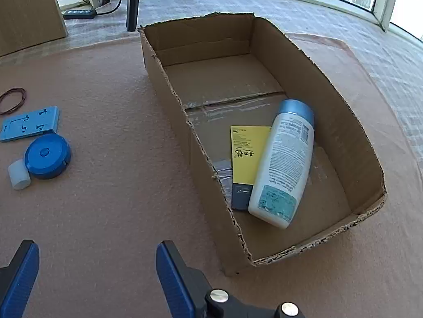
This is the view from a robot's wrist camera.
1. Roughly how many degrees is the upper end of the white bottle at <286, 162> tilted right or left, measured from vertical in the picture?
13° right
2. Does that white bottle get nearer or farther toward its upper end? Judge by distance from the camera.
farther
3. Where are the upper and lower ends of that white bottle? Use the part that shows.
<297, 99> and <268, 223>
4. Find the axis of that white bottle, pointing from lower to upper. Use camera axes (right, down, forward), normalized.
(0.38, -0.73, 0.57)
